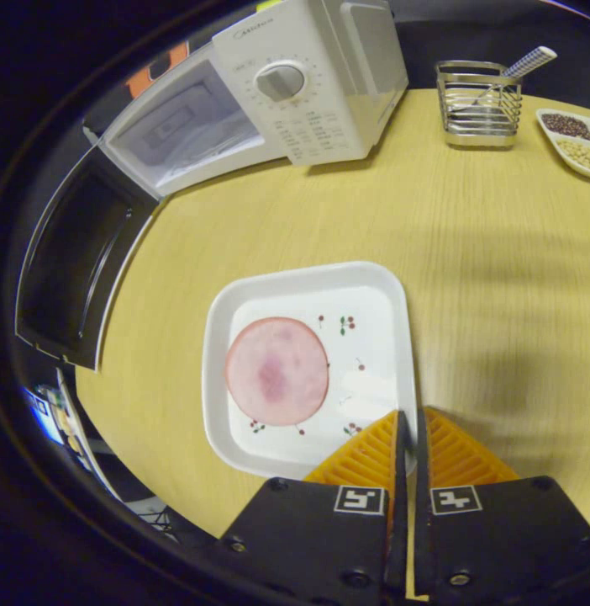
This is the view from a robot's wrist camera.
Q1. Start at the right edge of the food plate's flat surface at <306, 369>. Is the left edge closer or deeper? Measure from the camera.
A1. deeper

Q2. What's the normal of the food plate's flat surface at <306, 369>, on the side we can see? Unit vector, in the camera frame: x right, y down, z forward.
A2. x=-0.48, y=-0.33, z=-0.81

